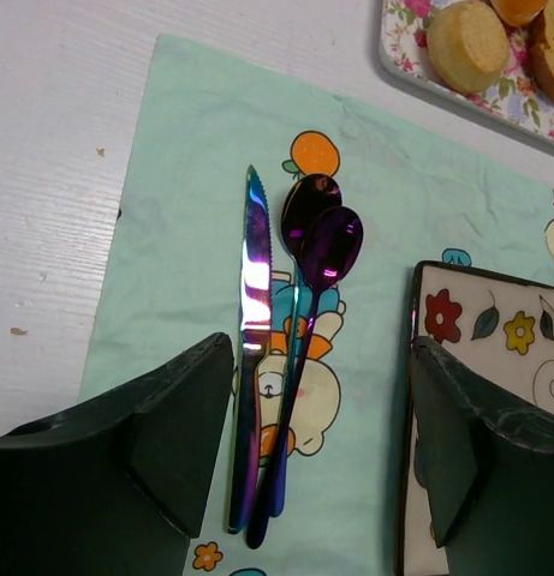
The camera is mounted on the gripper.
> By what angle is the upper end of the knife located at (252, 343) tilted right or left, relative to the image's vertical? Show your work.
Ends: upper (261, 167); lower (242, 533)
Result: 3° right
